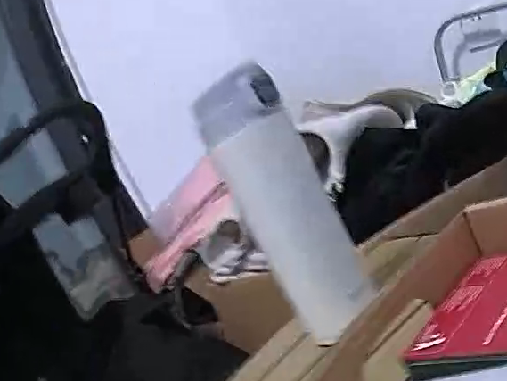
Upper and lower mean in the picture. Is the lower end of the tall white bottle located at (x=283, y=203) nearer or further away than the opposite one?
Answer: Further away
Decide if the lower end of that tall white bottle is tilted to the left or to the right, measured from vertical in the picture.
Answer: Right
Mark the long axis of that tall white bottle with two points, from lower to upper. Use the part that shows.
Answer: (x=348, y=335) and (x=226, y=72)
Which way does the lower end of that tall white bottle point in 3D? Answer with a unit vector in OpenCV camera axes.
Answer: x=0.46, y=0.88, z=0.09
